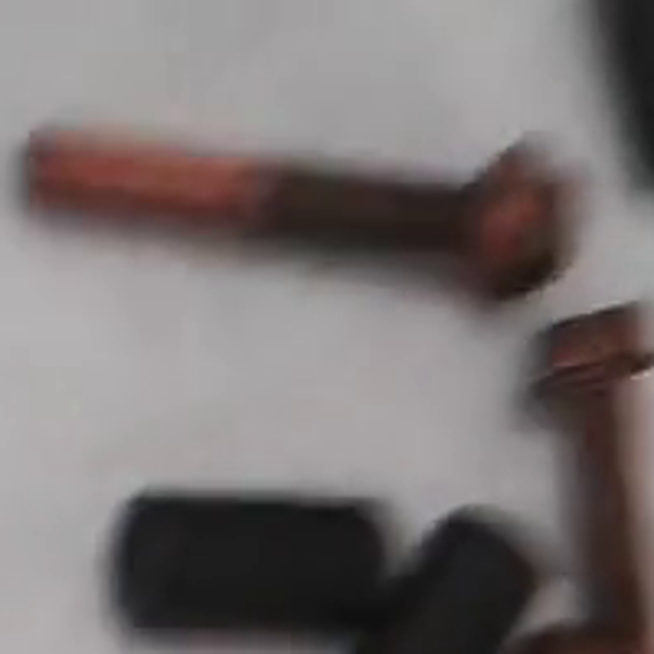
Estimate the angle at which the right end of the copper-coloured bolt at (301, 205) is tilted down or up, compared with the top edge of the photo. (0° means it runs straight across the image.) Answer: Down by 8°.
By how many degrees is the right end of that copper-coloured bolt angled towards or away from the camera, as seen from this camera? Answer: Away by 4°.
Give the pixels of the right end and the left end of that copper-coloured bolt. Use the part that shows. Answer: (572, 241) and (26, 166)
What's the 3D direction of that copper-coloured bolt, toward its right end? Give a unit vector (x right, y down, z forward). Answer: [0.99, 0.13, 0.09]
